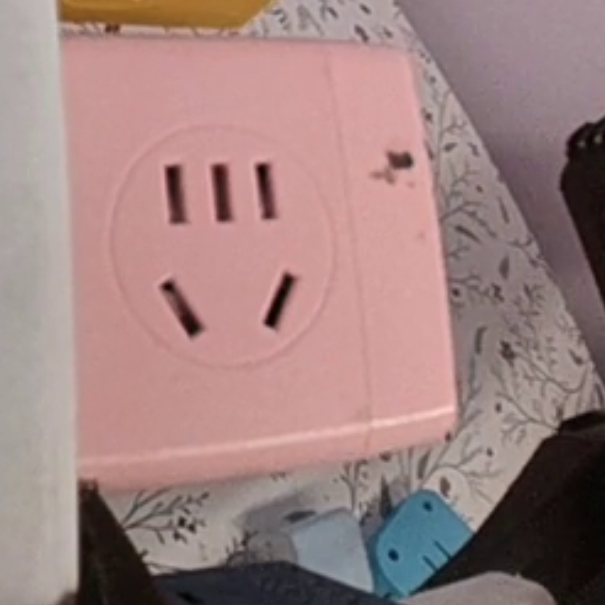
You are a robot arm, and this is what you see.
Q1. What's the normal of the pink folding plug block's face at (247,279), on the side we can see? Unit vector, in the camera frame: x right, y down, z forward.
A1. x=0.47, y=-0.09, z=-0.88

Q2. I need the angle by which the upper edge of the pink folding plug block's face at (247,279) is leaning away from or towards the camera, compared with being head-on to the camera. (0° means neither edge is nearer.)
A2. 7° away

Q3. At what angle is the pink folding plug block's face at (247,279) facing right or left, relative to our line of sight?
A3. 25° right

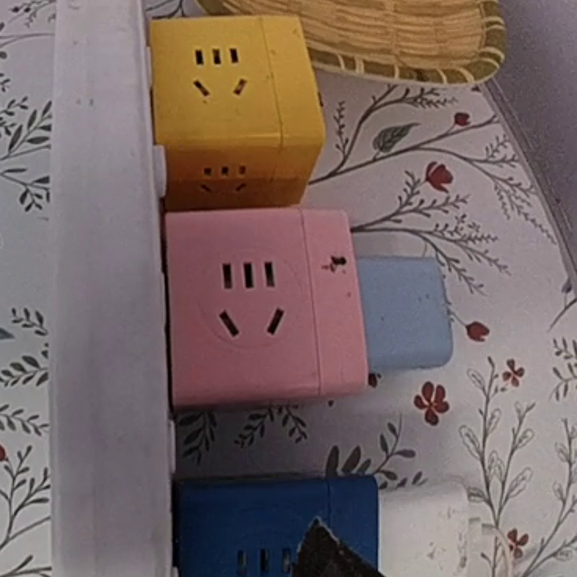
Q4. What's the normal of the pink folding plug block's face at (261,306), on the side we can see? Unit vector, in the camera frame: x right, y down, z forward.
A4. x=0.20, y=-0.27, z=-0.94

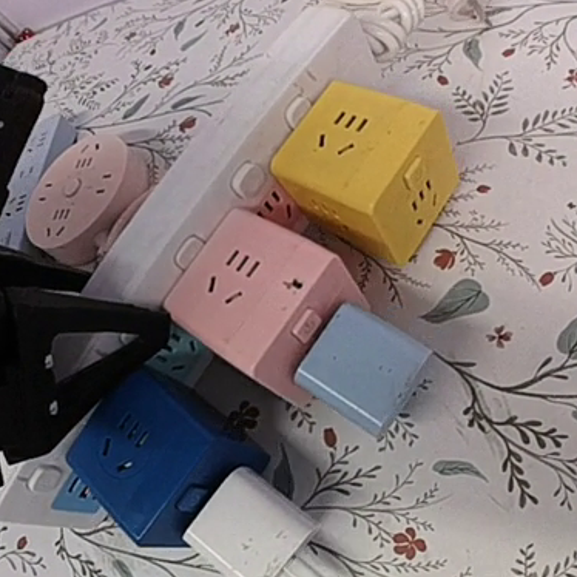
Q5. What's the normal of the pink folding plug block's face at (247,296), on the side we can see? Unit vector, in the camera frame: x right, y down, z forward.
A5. x=-0.38, y=-0.44, z=-0.81

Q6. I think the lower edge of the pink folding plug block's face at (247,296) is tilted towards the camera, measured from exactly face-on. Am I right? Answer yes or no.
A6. yes

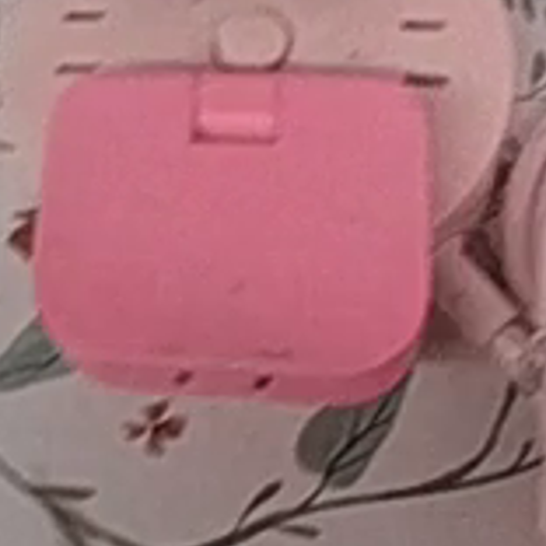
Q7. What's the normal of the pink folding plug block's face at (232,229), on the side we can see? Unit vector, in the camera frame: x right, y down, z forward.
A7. x=-0.03, y=-0.41, z=-0.91

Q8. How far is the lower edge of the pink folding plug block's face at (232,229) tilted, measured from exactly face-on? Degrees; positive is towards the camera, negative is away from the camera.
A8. 26

